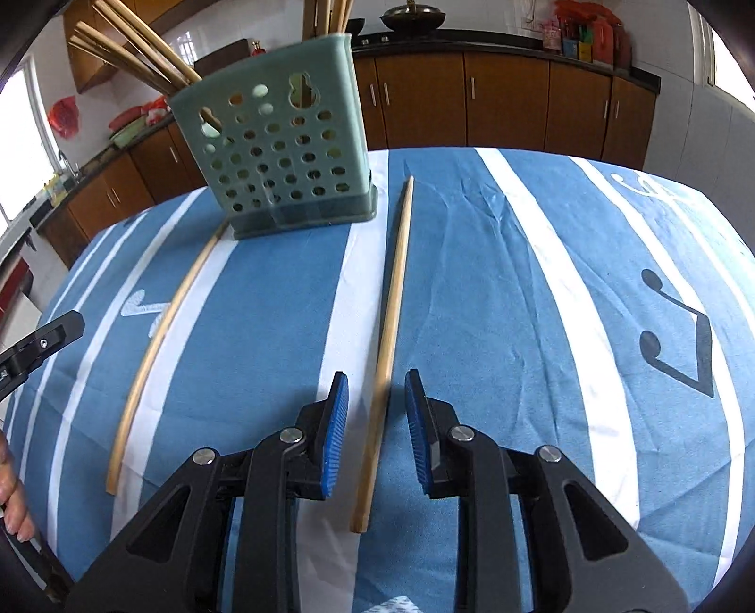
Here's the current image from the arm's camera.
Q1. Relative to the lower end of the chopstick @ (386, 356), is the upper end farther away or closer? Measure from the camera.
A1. farther away

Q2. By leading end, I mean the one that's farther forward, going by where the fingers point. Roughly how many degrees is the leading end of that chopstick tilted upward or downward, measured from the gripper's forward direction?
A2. 38° upward

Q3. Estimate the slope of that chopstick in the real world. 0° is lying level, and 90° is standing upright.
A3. 1°

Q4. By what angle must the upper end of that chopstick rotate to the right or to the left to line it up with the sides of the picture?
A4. turn it 8° to the left

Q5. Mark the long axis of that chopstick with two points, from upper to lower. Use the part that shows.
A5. (410, 176) and (358, 533)

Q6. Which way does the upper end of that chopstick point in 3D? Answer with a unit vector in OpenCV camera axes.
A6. (0.14, -0.79, 0.60)

